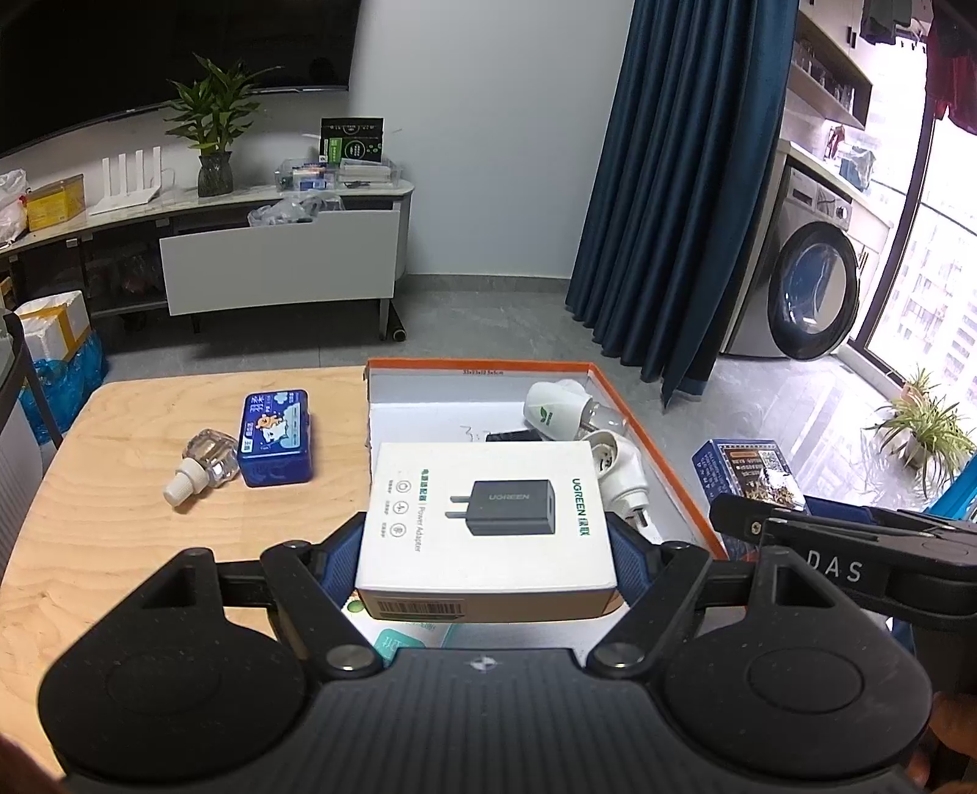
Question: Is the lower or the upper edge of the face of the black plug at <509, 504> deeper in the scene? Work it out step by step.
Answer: Normal (right, down, forward): [-0.05, -0.80, -0.59]
Result: the upper edge

